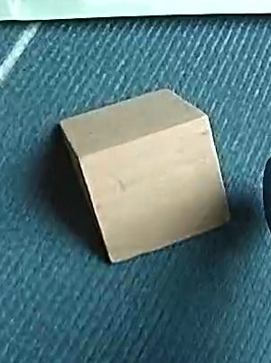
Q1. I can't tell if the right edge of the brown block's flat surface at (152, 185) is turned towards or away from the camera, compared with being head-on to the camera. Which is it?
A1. away

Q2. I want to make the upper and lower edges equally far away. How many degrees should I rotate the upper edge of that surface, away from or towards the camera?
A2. turn it away from the camera by 15 deg

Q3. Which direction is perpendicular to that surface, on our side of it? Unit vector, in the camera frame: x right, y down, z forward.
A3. x=0.26, y=0.25, z=-0.93

